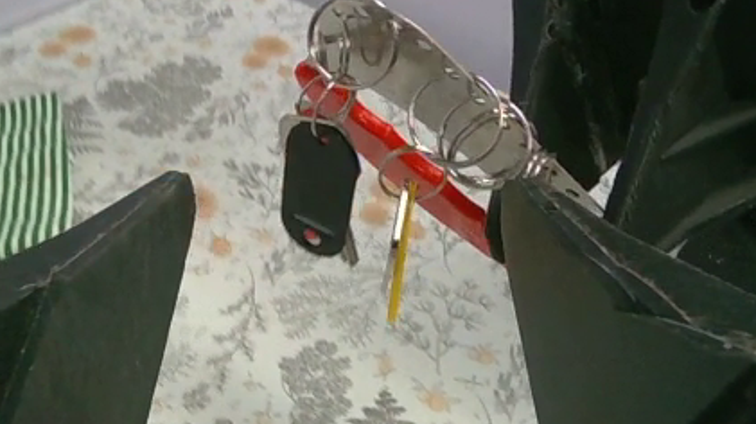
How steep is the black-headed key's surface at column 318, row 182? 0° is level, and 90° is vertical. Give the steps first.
Normal (right, down, forward): [-0.28, 0.52, -0.81]
Up: [0.20, -0.71, -0.67]
Result: 83°
